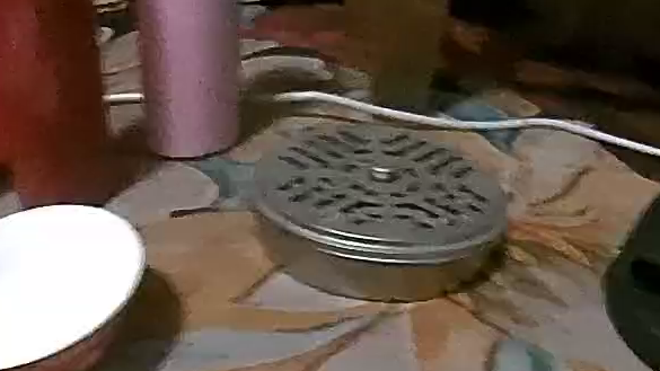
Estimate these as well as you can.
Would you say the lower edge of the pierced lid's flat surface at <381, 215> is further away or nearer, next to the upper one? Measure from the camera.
Nearer
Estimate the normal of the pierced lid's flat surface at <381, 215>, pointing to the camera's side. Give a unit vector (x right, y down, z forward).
(0.07, -0.86, -0.51)
